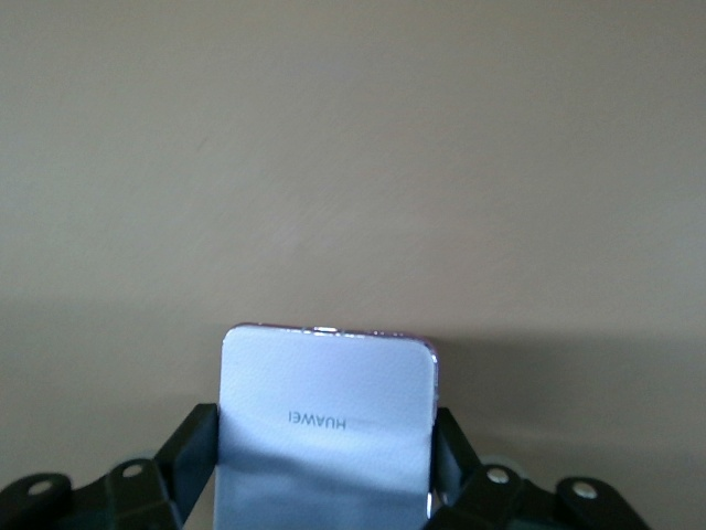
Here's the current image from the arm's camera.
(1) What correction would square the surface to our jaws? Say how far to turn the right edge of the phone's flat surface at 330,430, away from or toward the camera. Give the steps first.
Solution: Normal (right, down, forward): x=-0.18, y=-0.05, z=-0.98
Line between the fingertips: x=1.00, y=-0.01, z=0.00
Result: turn it away from the camera by 10 degrees
